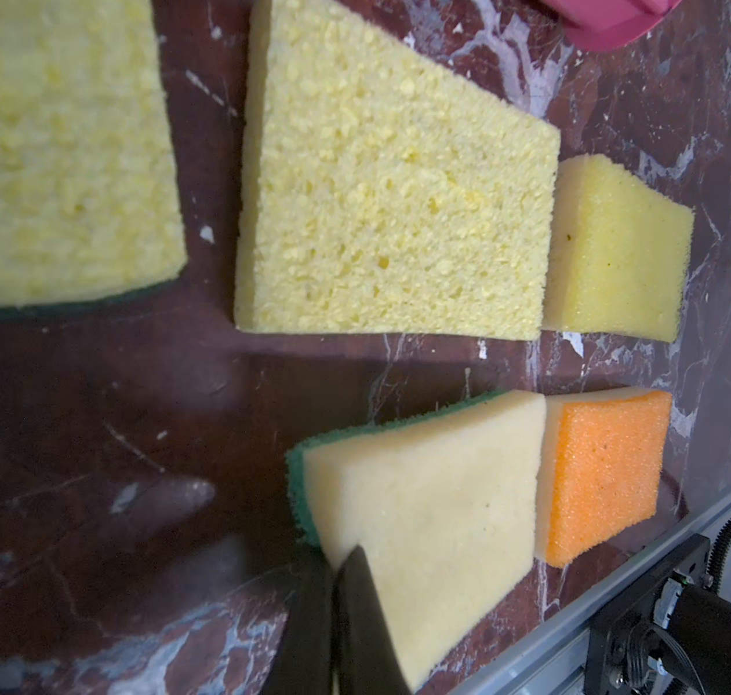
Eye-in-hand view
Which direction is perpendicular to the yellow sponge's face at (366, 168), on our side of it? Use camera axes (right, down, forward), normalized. [0.60, 0.11, -0.79]
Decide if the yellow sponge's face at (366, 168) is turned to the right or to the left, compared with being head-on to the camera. right
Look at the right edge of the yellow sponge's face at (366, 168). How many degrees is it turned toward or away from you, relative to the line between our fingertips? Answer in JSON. {"direction": "away", "degrees": 32}
